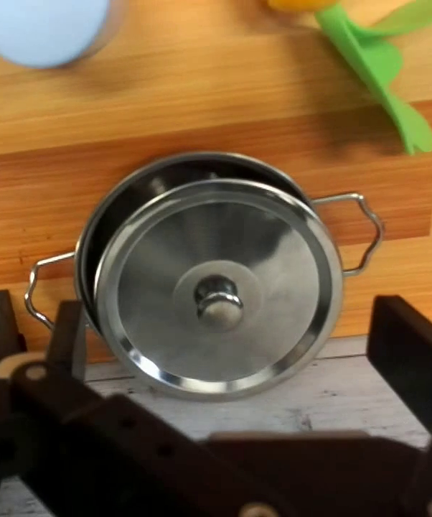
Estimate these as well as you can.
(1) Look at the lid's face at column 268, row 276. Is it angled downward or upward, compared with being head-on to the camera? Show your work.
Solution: Normal (right, down, forward): (0.15, 0.43, -0.89)
Result: Down
